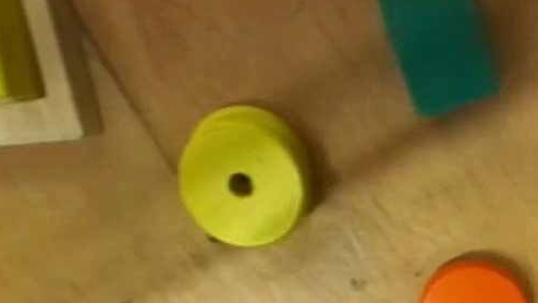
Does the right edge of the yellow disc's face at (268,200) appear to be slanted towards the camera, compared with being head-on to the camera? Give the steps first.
Normal (right, down, forward): x=-0.25, y=0.10, z=-0.96
Result: yep

